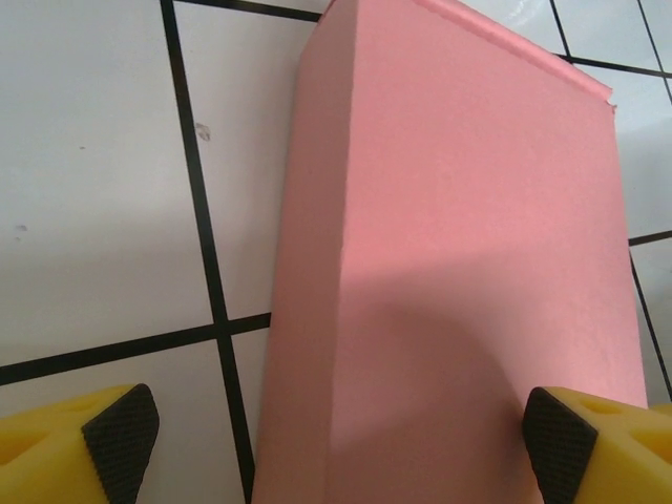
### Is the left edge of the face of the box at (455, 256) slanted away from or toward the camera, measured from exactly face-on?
toward

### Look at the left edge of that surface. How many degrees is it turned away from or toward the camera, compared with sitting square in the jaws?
toward by 27 degrees

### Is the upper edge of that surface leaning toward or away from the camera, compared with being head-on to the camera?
away

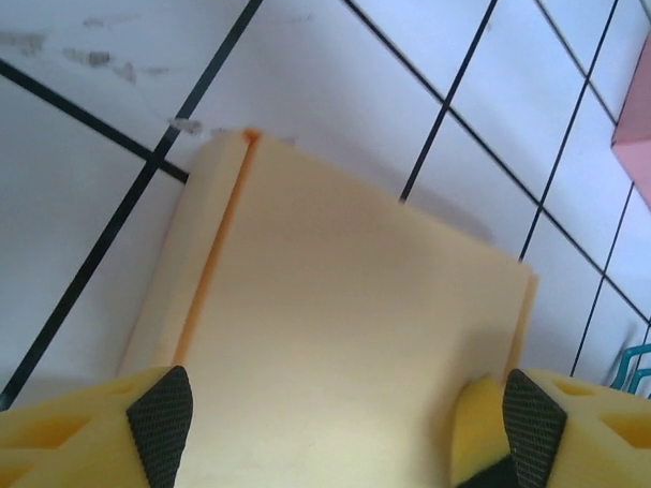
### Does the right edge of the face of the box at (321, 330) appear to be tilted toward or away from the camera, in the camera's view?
away

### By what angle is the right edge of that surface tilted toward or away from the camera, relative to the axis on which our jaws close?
away by 31 degrees

